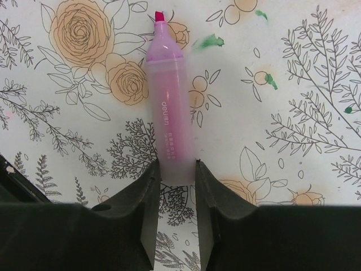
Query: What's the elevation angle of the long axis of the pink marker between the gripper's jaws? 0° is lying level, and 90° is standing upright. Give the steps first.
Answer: Ends: upper x=160, y=11; lower x=179, y=186
Axis, lower to upper (right, down, forward): x=-0.10, y=-0.96, z=-0.25
Up: x=-0.11, y=0.29, z=-0.95
Result: 1°
